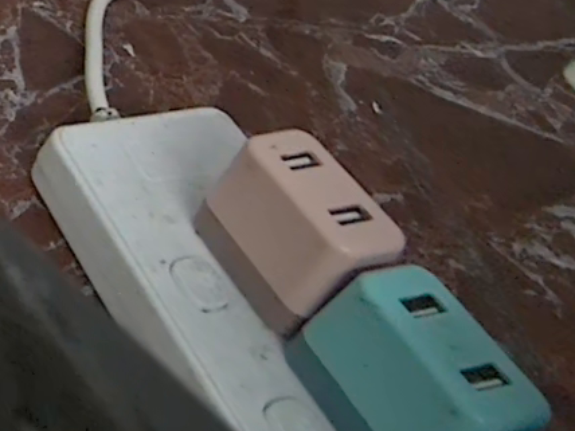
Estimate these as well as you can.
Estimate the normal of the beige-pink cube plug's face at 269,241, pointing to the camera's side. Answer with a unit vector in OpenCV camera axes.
[-0.67, 0.25, -0.70]
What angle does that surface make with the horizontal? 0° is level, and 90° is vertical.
89 degrees
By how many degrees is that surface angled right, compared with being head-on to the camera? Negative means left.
-45
